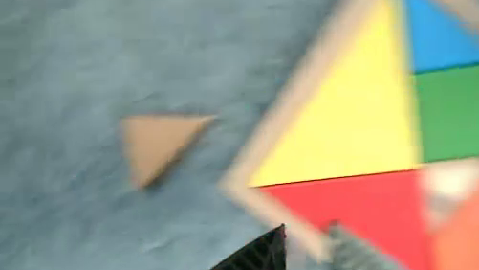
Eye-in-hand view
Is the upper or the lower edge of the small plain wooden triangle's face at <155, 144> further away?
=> lower
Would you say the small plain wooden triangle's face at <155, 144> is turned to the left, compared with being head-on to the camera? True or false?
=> true
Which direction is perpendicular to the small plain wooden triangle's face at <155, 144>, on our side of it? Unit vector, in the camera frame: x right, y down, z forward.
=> x=-0.18, y=0.18, z=-0.97
